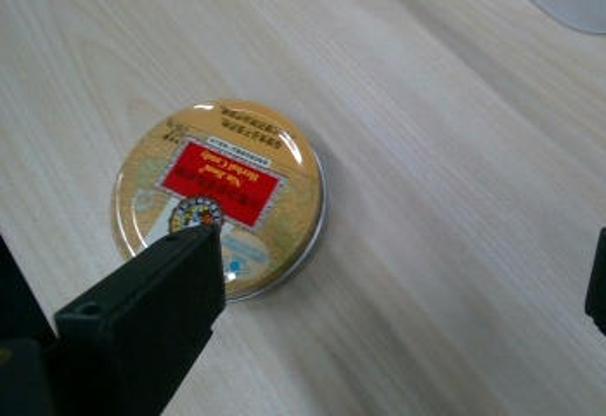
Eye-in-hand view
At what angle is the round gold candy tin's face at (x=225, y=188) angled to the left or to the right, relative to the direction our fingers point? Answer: 3° left.
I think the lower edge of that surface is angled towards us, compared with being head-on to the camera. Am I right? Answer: Yes.
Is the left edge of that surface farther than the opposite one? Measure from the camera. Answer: Yes.
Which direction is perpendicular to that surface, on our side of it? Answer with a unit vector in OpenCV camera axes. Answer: x=-0.19, y=-0.31, z=-0.93
